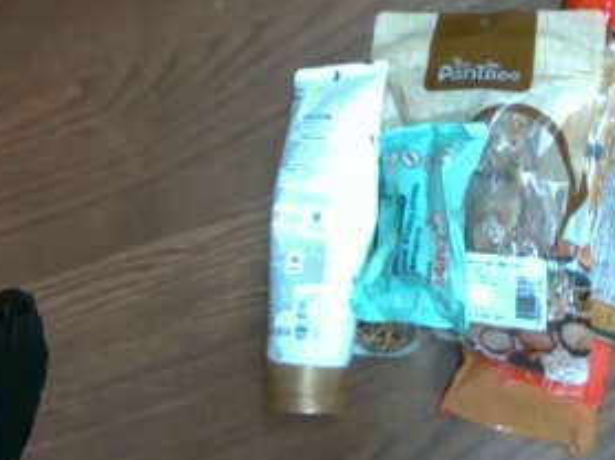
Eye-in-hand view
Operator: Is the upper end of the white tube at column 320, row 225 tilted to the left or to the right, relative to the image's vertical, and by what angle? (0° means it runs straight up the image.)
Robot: right by 8 degrees
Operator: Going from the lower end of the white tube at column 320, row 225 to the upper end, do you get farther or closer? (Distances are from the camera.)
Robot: farther
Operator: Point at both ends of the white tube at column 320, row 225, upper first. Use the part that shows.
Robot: column 343, row 55 and column 296, row 412
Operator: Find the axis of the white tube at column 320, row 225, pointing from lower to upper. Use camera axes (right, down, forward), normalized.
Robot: (0.13, -0.98, 0.14)
